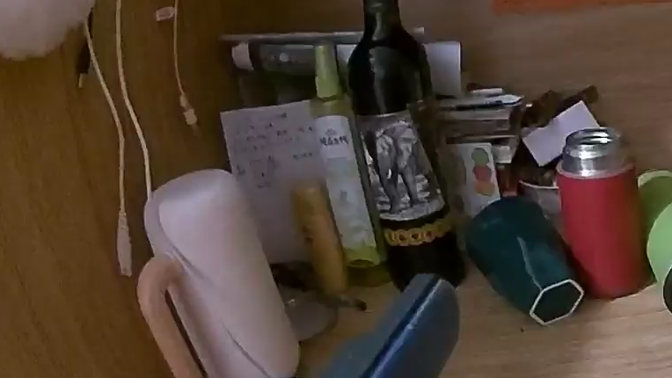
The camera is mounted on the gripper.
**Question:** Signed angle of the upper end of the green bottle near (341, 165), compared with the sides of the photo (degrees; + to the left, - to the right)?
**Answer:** 11

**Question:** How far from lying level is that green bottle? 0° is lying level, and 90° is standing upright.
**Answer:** 87 degrees.

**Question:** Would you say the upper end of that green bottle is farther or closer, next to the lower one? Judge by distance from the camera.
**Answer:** Closer.

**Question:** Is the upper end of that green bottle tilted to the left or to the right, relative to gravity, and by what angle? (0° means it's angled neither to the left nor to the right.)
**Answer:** 2 degrees right.

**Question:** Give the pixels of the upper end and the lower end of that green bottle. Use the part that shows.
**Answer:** (323, 43) and (371, 284)

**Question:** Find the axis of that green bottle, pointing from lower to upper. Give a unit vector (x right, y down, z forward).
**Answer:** x=-0.21, y=-0.94, z=-0.28

